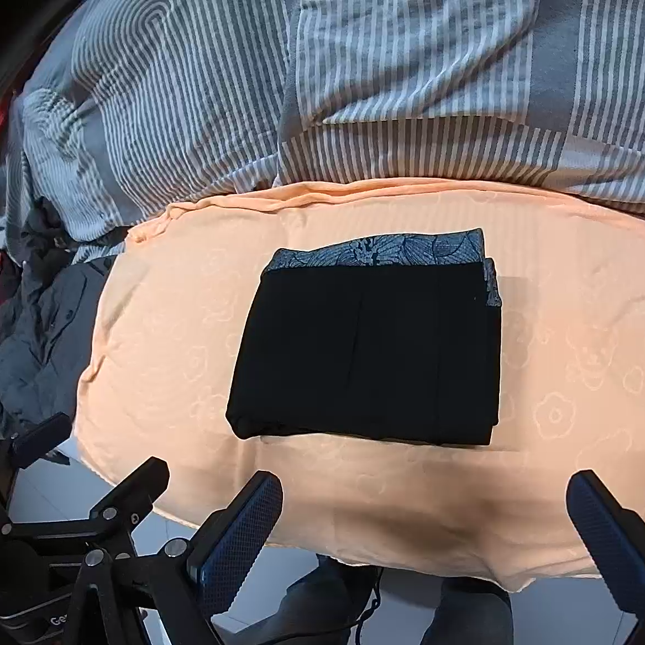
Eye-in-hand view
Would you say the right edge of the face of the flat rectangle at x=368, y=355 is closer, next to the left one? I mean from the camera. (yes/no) Yes.
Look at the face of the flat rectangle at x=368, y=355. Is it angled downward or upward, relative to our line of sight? Upward.
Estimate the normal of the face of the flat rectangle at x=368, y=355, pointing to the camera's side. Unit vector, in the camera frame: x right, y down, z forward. (-0.43, -0.32, -0.85)
